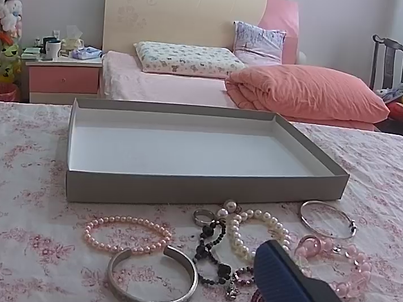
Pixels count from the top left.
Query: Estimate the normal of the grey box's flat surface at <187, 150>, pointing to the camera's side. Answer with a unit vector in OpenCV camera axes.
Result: (0.19, -0.87, -0.45)
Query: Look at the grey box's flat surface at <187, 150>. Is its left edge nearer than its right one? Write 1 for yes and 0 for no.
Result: 1
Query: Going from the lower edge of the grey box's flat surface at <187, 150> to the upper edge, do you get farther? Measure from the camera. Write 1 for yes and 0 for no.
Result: 1
